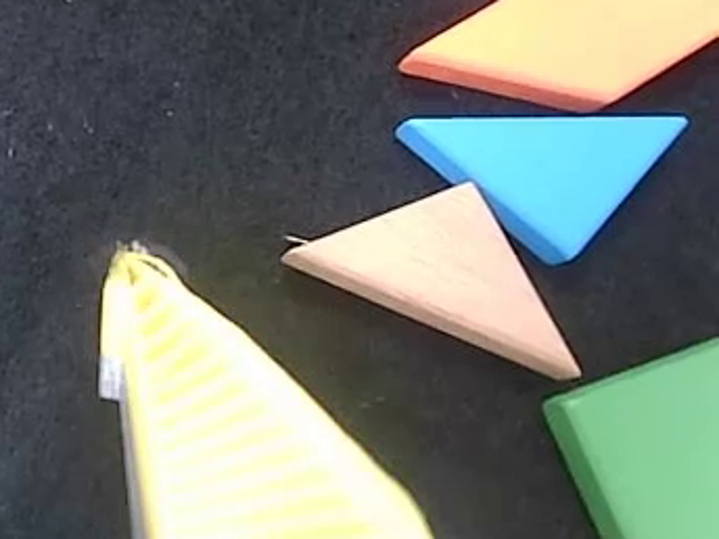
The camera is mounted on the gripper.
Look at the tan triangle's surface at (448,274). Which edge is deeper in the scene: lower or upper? upper
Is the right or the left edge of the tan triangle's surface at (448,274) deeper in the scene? right
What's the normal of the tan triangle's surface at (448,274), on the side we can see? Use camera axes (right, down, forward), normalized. [0.28, -0.14, -0.95]
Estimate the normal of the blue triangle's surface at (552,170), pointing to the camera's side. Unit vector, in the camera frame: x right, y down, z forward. [0.26, -0.20, -0.94]
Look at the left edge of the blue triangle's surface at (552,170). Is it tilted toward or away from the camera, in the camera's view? toward
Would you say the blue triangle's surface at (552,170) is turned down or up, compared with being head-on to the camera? up
